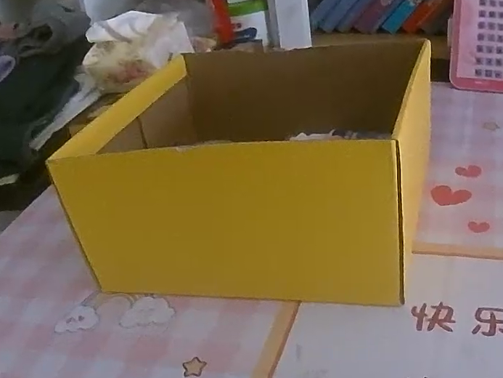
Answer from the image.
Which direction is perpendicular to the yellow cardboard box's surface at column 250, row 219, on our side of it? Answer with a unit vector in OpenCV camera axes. [-0.31, 0.52, -0.79]
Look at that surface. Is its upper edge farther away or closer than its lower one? closer
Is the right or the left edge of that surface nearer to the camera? the right edge
